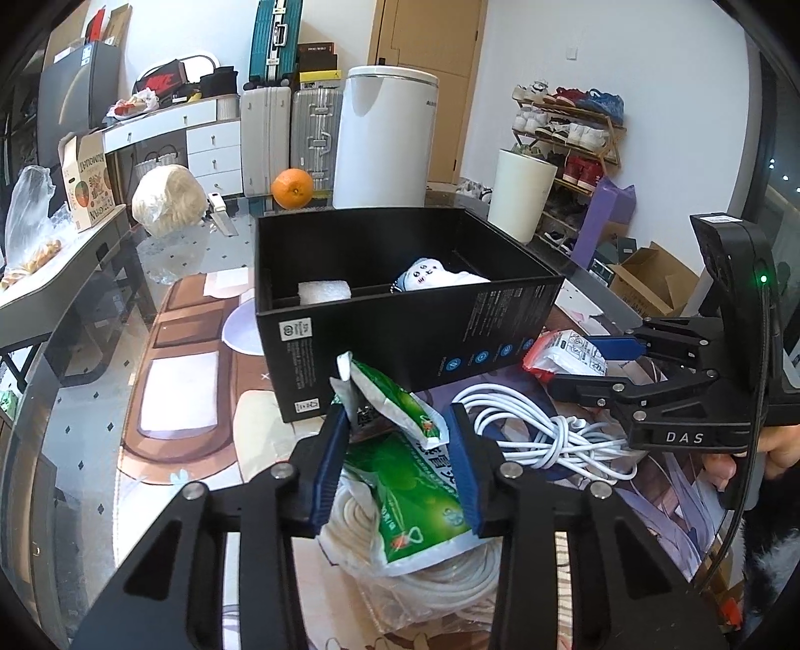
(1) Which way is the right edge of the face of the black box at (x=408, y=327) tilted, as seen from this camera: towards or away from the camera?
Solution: away from the camera
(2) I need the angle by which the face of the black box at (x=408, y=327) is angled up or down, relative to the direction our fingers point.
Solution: 26 degrees down
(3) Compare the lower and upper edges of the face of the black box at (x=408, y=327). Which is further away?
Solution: the lower edge
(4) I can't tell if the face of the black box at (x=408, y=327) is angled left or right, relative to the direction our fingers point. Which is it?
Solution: right
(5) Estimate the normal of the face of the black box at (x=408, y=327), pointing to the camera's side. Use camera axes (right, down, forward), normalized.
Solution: x=0.39, y=0.60, z=-0.70
